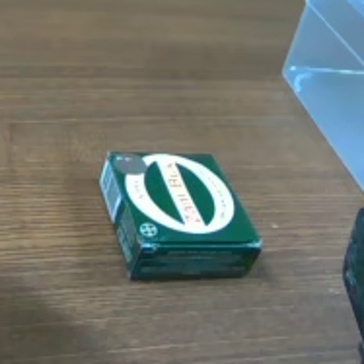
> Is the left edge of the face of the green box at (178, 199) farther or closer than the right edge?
closer
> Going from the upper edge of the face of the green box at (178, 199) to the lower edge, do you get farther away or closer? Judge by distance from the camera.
closer
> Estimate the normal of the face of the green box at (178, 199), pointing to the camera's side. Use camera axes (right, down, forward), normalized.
[0.27, -0.71, -0.65]
